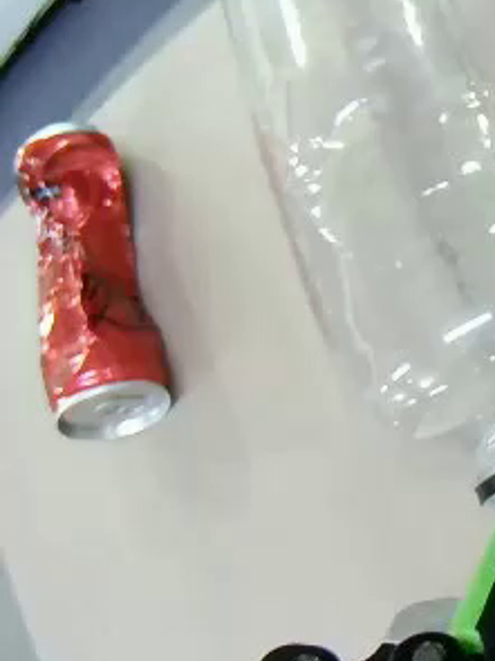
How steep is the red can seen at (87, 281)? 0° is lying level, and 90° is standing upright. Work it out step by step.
Ends: upper (74, 121); lower (115, 438)
Axis, lower to upper (right, down, forward): x=-0.24, y=-0.88, z=0.40
Up: x=-0.67, y=-0.08, z=-0.74
Result: 4°
